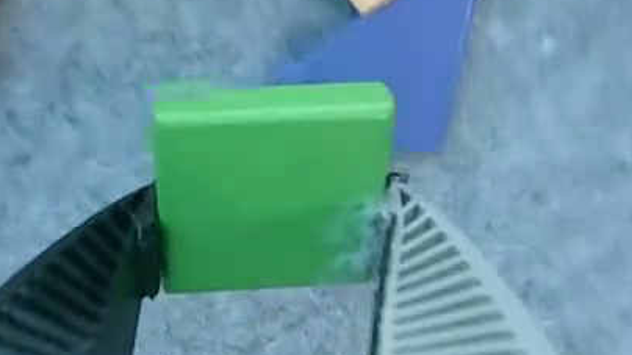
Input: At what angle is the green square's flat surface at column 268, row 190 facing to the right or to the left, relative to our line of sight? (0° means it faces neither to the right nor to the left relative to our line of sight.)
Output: right by 4 deg
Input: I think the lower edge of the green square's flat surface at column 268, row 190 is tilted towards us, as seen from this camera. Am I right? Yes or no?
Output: no
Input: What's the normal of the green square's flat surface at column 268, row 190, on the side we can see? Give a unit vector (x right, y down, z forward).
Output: (0.12, 0.42, -0.90)
